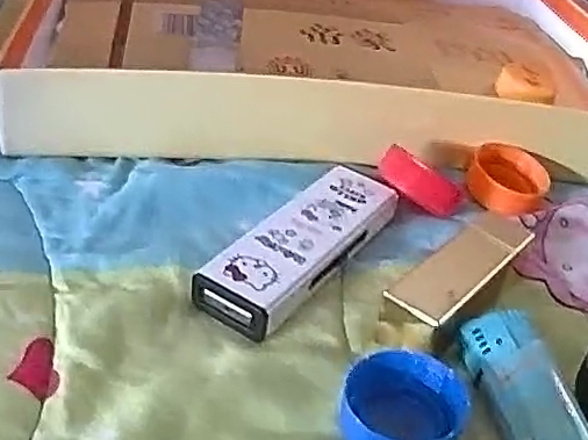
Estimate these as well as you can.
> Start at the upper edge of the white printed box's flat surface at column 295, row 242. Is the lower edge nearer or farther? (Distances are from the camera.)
Nearer
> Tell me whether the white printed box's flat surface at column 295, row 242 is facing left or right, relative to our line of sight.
Right
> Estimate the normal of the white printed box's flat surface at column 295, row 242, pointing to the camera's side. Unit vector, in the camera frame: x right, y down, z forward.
(0.13, -0.80, -0.58)
